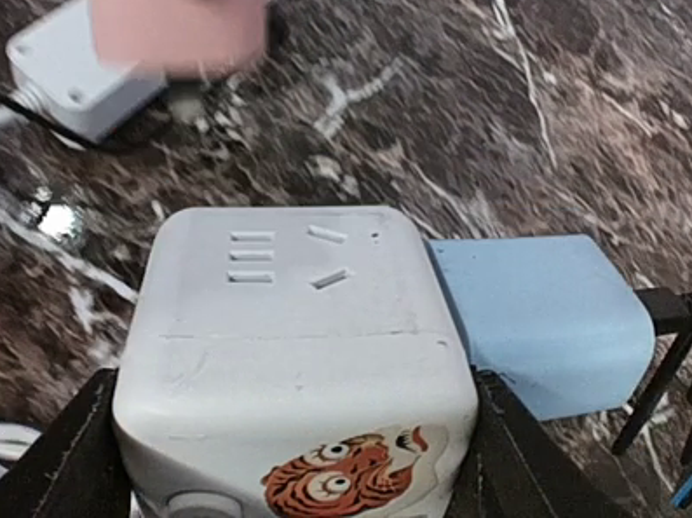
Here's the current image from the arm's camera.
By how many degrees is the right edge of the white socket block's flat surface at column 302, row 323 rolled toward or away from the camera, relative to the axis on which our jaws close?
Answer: away by 1°
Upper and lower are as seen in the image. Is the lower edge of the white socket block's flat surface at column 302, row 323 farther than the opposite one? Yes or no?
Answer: no
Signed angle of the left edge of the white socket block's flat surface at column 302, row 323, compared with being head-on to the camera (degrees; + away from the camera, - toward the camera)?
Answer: -2
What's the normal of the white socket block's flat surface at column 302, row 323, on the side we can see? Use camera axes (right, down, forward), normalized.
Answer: (0.06, -0.80, -0.60)
